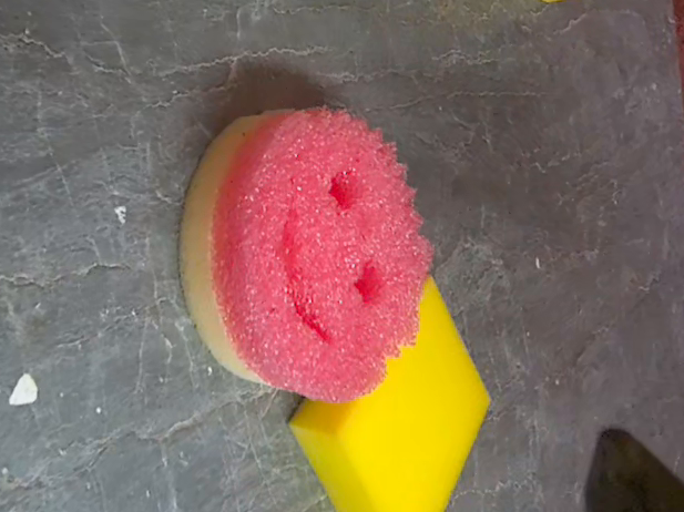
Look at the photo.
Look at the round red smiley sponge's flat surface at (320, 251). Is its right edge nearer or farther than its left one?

Farther.

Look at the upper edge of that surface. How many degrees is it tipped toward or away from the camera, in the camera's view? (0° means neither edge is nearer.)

2° toward the camera.

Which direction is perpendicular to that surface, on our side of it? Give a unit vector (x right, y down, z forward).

(0.74, 0.02, -0.67)

